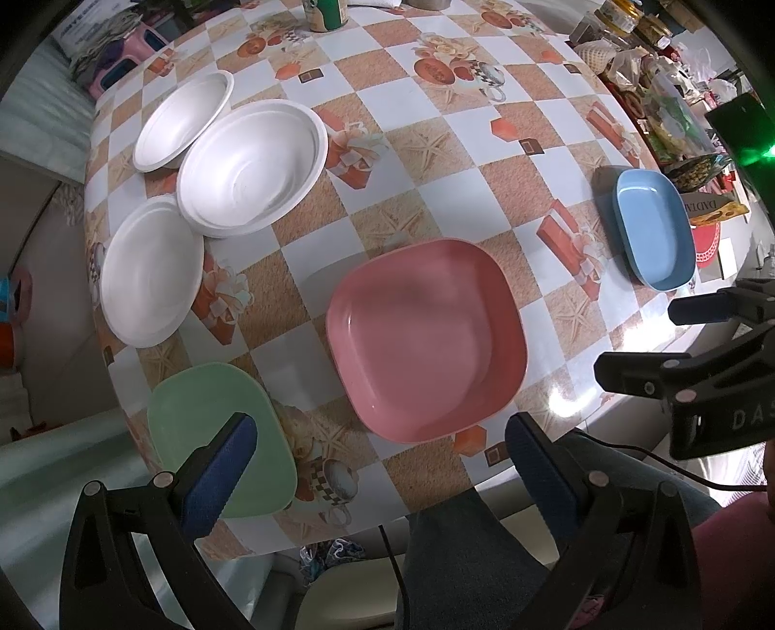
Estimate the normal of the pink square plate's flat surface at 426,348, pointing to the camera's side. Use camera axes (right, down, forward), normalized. (0.02, -0.06, -1.00)
